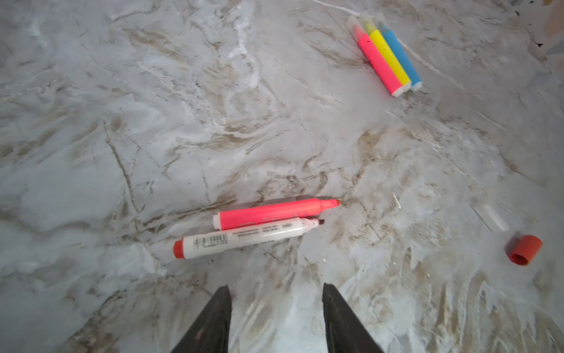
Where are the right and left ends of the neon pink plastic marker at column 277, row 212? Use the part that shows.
column 340, row 202 and column 212, row 222

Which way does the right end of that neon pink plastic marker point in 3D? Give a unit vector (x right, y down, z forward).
x=0.96, y=-0.09, z=0.27

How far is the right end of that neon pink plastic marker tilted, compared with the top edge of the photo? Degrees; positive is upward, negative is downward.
9

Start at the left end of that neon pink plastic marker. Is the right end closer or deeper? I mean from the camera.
deeper

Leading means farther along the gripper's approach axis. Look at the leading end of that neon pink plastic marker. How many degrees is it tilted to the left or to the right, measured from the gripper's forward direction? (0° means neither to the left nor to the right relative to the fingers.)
right by 75 degrees

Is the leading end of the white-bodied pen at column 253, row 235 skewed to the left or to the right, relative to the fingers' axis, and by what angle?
right by 74 degrees

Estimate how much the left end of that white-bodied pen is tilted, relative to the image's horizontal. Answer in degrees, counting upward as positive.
-11

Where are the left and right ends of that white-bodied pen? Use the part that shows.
column 173, row 251 and column 323, row 221

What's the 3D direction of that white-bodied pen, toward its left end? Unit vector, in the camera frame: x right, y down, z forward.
x=-0.95, y=0.11, z=-0.29

